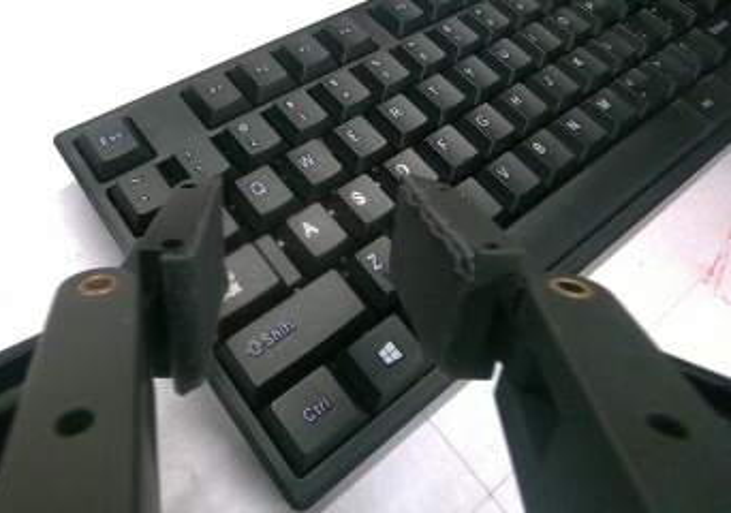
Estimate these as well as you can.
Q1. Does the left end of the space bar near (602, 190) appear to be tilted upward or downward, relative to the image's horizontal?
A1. down

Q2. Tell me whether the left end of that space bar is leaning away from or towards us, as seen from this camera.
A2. towards

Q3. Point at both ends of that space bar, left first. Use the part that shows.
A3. (523, 252) and (699, 114)

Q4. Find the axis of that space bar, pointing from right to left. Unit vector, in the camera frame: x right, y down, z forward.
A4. [-0.73, 0.49, -0.48]

